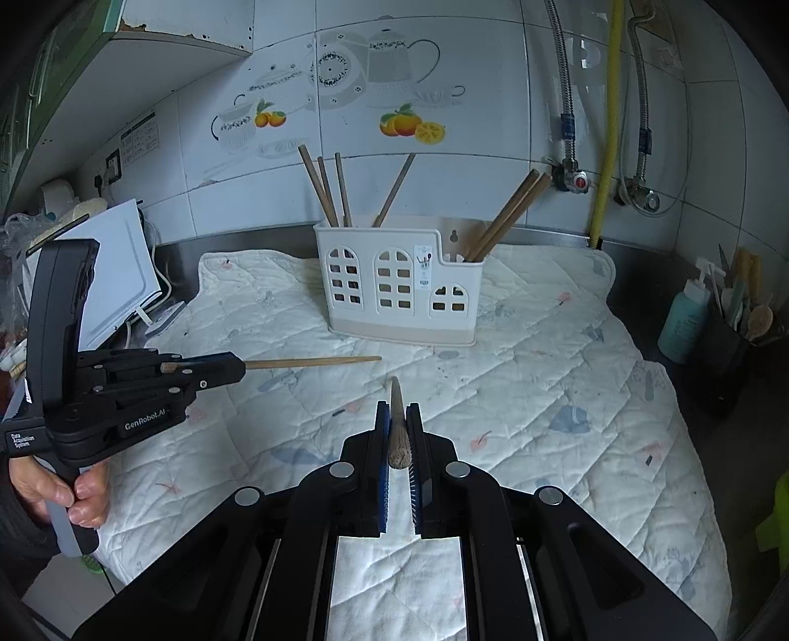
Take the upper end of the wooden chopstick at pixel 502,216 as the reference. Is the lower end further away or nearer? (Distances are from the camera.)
further away
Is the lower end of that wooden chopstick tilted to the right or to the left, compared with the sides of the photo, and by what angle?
to the left by 38 deg
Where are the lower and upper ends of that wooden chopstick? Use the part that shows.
467,261 and 537,171
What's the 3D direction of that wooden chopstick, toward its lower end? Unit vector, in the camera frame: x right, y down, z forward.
(-0.38, 0.55, 0.74)
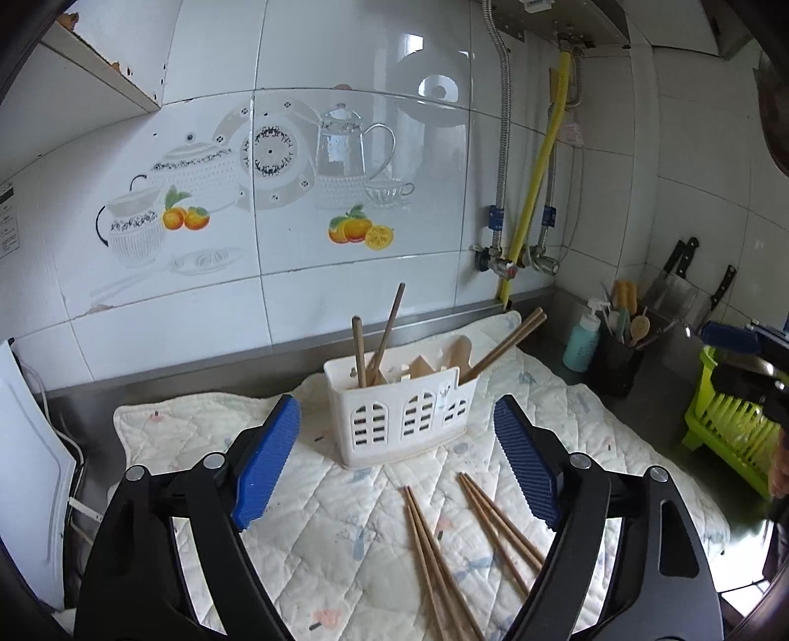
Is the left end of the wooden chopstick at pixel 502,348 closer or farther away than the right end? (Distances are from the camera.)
farther away
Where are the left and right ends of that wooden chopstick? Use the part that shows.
458,383 and 544,312
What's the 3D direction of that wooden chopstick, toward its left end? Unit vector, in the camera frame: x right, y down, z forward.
(-0.61, 0.64, 0.47)
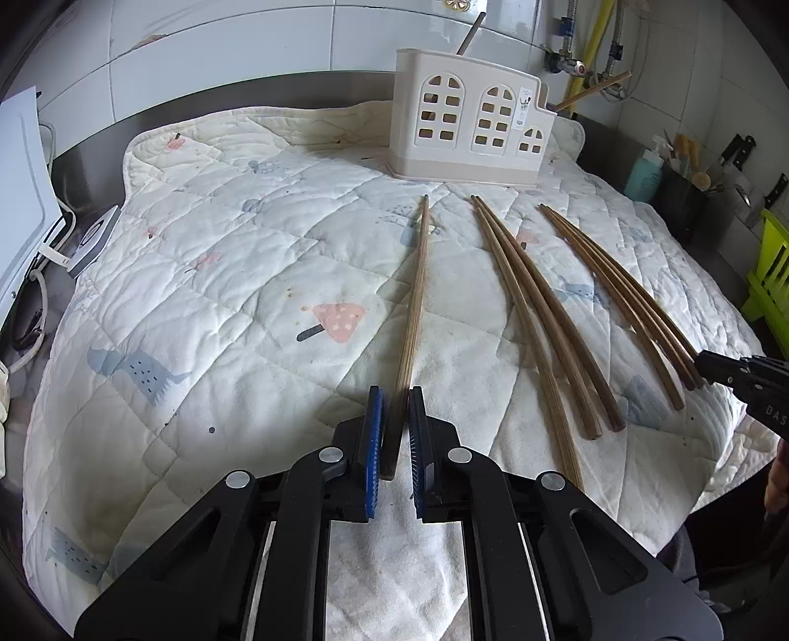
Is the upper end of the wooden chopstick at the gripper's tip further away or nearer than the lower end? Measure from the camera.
further away
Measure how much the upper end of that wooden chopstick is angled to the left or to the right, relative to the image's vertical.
to the right by 9 deg
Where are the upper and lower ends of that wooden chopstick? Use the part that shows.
430,195 and 386,479
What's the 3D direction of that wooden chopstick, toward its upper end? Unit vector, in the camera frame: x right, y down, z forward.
(0.15, -0.72, 0.68)
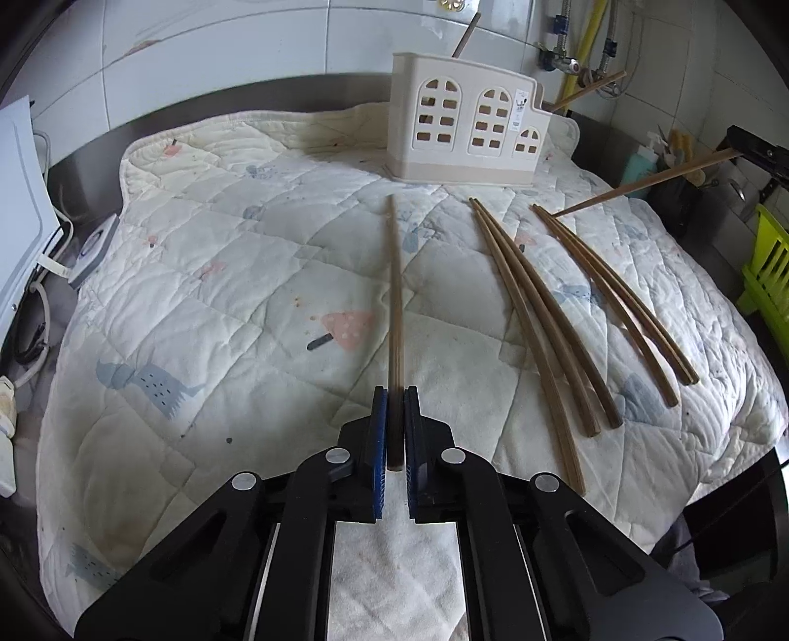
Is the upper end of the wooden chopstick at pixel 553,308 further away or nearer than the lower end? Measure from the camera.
further away
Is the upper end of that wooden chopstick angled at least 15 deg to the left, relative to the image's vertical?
yep
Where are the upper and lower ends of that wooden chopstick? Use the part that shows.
471,200 and 619,426
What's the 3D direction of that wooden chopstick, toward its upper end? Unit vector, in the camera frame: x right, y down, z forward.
(-0.22, -0.75, 0.62)
